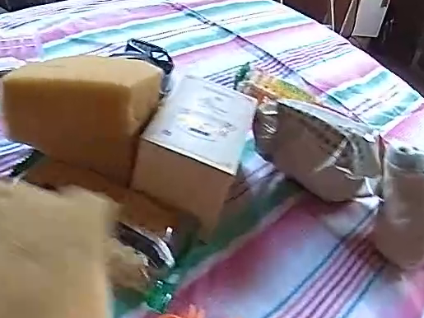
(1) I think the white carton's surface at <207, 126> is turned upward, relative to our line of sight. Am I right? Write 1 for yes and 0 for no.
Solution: 1
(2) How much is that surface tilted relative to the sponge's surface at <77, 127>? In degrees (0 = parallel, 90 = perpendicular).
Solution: 82 degrees.
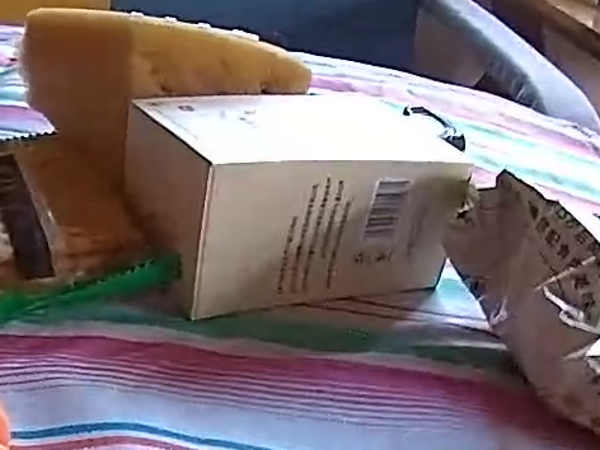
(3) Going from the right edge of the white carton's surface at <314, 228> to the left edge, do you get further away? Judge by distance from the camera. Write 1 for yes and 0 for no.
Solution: 0
